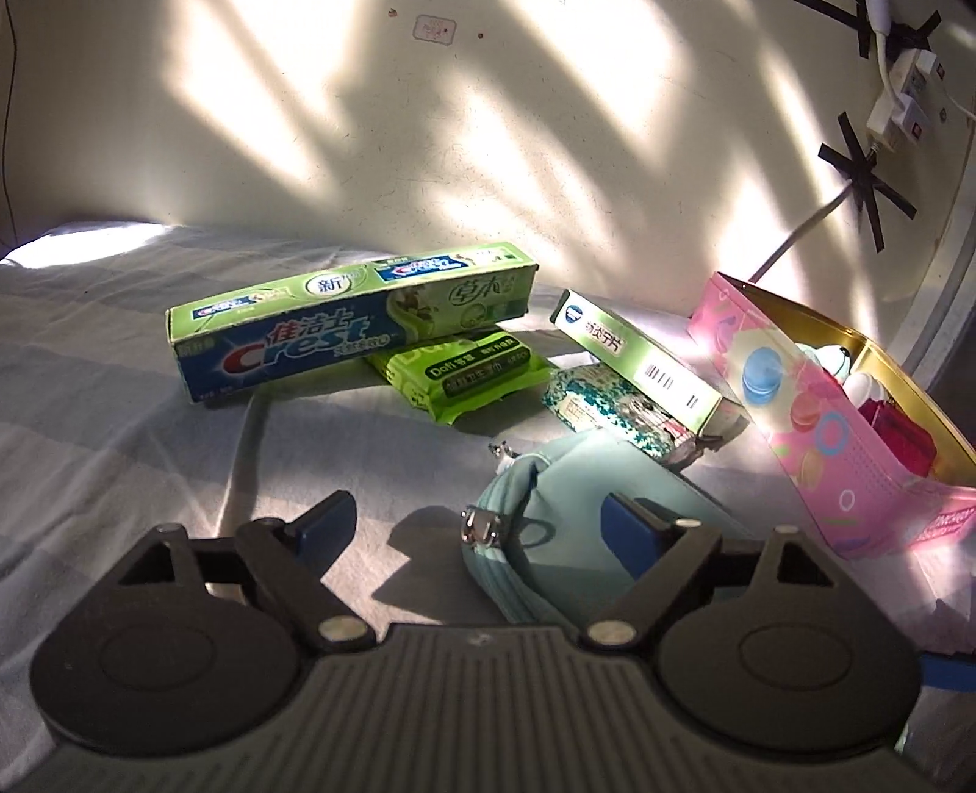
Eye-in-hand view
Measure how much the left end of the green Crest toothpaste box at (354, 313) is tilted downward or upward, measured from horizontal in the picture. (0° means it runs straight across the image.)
13 degrees down
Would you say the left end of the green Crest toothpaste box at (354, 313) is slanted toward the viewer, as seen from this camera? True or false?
True
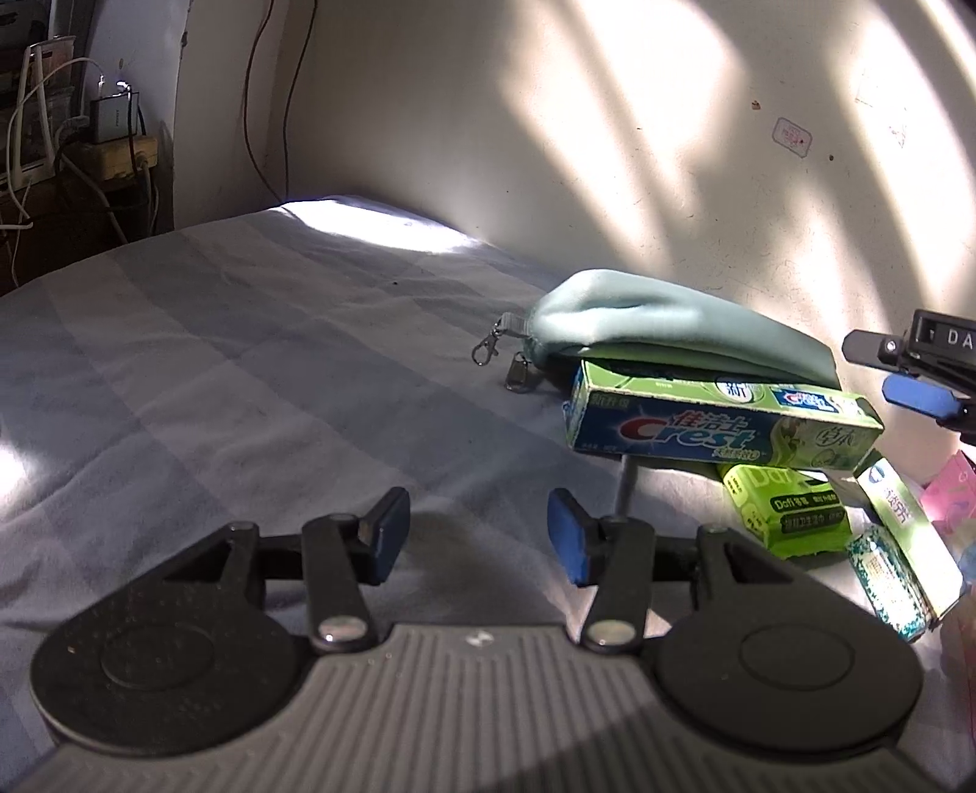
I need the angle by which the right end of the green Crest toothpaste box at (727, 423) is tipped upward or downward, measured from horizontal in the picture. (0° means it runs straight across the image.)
6 degrees down
